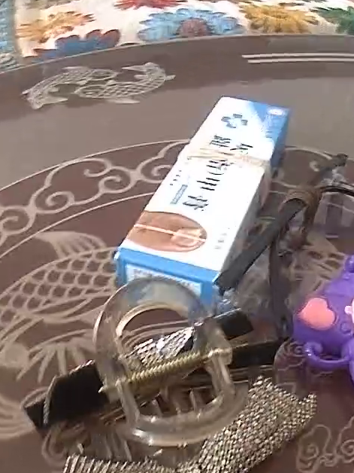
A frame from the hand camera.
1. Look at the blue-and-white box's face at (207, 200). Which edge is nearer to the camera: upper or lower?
lower
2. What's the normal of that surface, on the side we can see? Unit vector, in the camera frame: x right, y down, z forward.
x=-0.04, y=-0.73, z=-0.68
